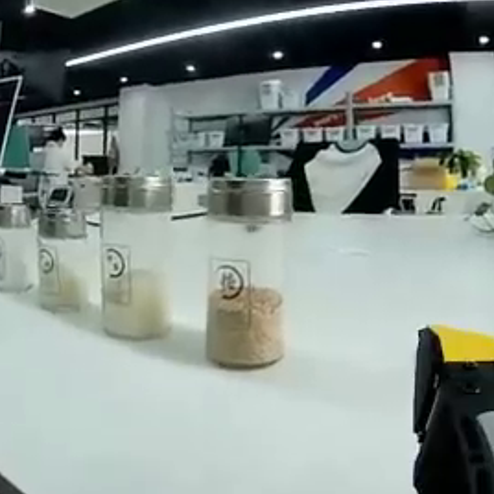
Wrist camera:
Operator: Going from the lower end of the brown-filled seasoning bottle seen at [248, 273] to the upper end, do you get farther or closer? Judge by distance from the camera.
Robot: Closer.
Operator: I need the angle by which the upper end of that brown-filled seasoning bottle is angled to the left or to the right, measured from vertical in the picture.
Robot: Right by 1 deg.
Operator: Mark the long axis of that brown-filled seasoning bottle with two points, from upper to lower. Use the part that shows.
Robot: [248, 177] and [245, 368]
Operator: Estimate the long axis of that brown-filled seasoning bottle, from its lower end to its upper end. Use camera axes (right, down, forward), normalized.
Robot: (0.00, -0.98, -0.20)
